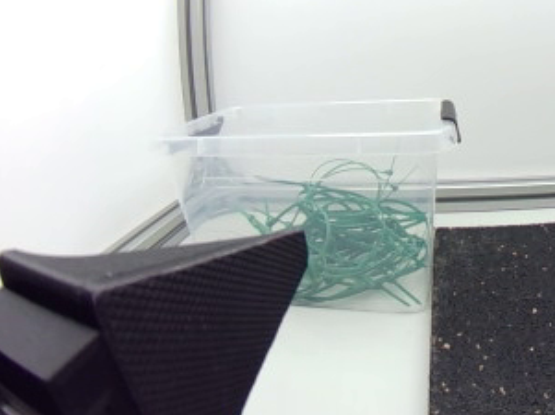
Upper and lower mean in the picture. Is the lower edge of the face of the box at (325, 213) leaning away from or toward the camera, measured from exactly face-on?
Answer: Away from the camera
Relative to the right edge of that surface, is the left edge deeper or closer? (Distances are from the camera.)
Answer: Deeper
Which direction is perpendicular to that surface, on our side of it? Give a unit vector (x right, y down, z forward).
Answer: [-0.37, 0.52, -0.77]
